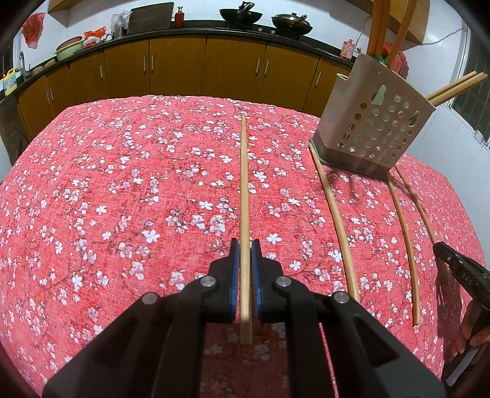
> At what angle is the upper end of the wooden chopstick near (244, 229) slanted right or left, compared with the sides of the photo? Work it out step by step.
Ends: upper (243, 112); lower (246, 344)
Result: left by 1°
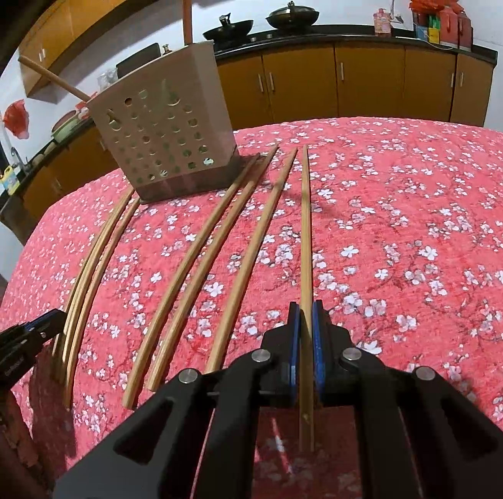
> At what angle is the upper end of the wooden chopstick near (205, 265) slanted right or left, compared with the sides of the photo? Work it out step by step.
Ends: upper (276, 146); lower (152, 391)
Result: right by 27°
